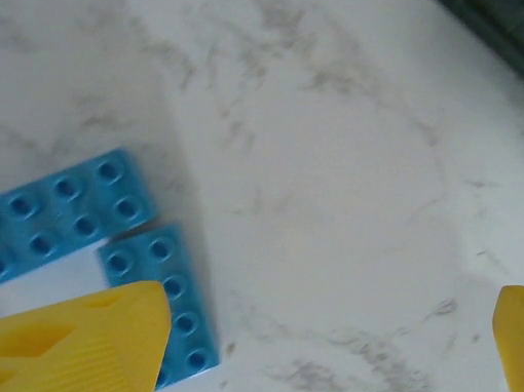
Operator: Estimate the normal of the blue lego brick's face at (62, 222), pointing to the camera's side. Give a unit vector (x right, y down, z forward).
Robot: [0.12, 0.03, -0.99]
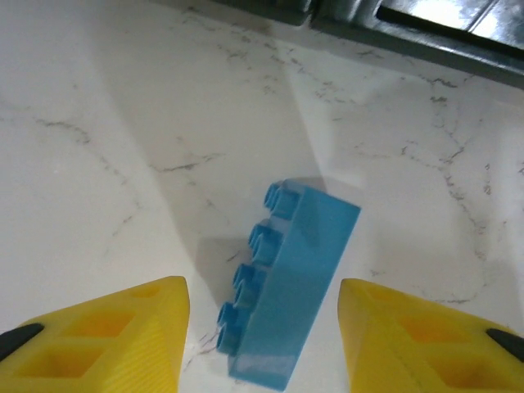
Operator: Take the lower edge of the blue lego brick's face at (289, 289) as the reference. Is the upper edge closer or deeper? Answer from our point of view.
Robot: Closer
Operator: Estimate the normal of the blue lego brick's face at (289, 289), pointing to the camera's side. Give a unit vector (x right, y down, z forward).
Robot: [0.07, 0.14, -0.99]
